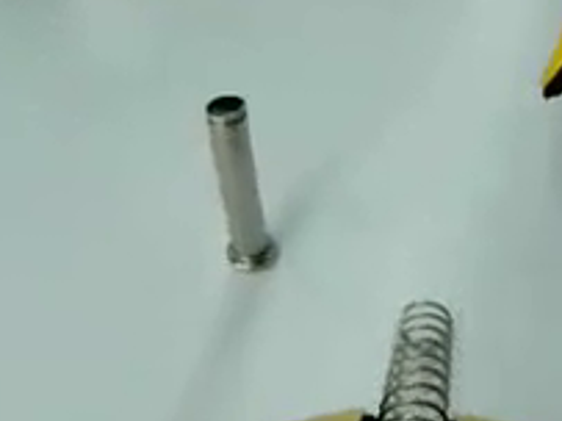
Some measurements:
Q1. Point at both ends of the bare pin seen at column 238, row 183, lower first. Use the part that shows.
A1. column 257, row 270 and column 221, row 95

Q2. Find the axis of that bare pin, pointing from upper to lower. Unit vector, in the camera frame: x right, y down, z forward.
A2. [0.11, 0.73, 0.67]

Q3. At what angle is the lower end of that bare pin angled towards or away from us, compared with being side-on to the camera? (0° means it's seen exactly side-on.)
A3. away from us by 40 deg

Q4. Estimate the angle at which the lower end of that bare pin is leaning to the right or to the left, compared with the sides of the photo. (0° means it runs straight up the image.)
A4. to the right by 12 deg

